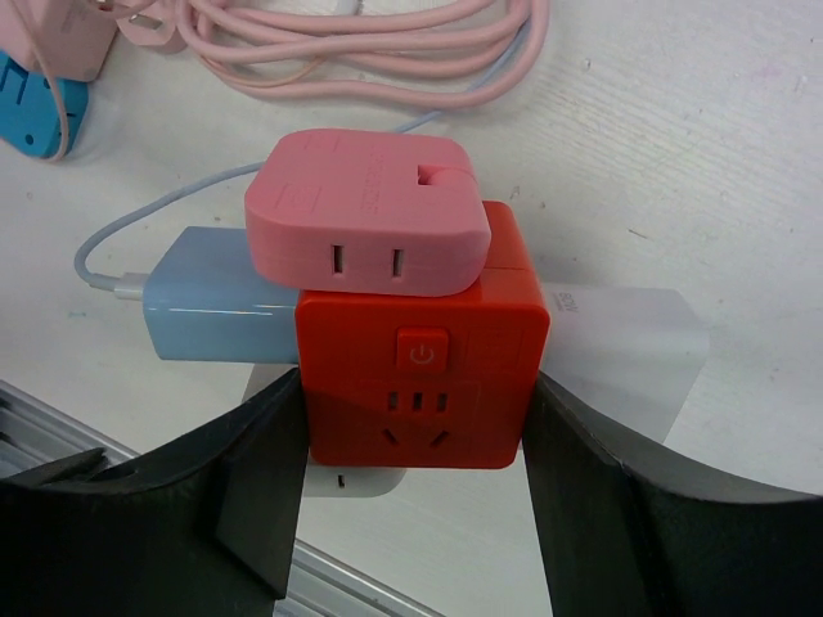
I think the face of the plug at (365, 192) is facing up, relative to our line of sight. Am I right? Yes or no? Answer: Yes
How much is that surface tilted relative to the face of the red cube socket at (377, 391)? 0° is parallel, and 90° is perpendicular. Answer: 85 degrees
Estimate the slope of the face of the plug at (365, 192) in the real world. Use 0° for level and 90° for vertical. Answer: 69 degrees
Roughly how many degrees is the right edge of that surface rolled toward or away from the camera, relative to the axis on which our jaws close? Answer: 6 degrees away from the camera
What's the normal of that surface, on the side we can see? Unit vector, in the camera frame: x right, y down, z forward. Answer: x=0.08, y=-0.77, z=-0.63
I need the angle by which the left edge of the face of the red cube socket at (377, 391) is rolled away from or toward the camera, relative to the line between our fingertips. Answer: 1 degree toward the camera
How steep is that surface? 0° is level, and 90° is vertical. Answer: 23 degrees
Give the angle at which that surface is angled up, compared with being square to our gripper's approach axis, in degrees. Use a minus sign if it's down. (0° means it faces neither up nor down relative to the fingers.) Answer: 16
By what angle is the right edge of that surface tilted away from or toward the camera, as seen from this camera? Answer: 4 degrees toward the camera
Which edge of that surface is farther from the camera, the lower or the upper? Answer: The lower edge
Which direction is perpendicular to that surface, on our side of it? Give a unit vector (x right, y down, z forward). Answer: x=0.00, y=0.56, z=-0.83
